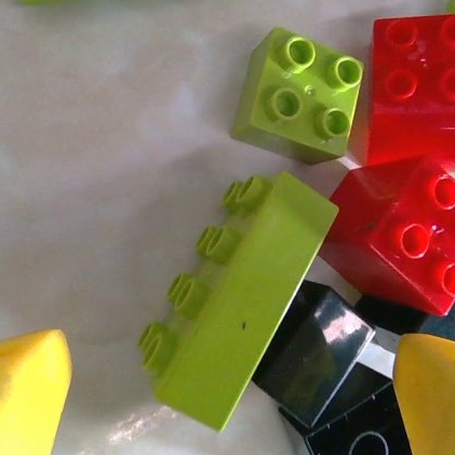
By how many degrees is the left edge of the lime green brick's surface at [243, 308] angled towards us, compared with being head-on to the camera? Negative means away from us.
16
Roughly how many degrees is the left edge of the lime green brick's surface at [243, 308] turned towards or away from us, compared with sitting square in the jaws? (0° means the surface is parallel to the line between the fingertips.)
towards by 14°
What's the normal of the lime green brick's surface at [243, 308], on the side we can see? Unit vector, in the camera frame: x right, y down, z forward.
[0.23, -0.01, -0.97]
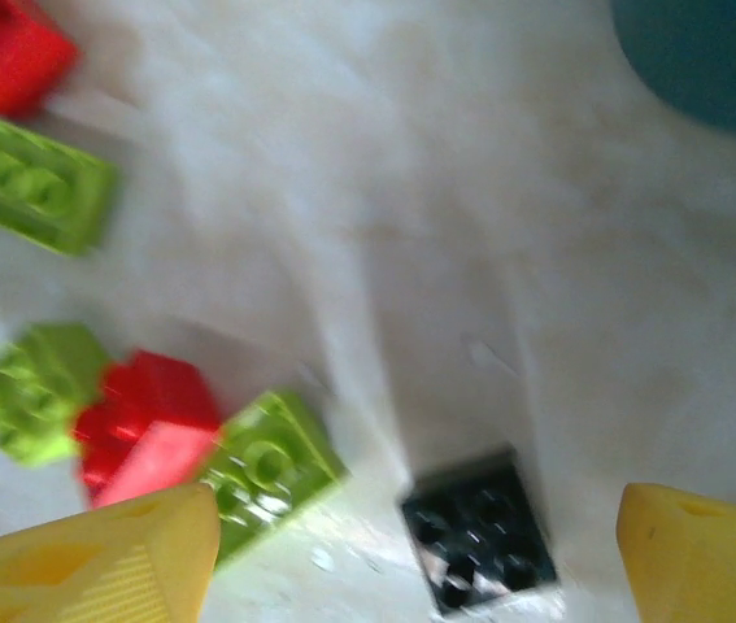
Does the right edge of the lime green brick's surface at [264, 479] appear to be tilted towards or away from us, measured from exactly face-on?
towards
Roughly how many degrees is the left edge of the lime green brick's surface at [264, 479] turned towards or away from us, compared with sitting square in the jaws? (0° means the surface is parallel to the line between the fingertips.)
away by 8°
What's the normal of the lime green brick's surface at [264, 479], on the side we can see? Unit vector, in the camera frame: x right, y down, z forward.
[-0.22, -0.07, -0.97]
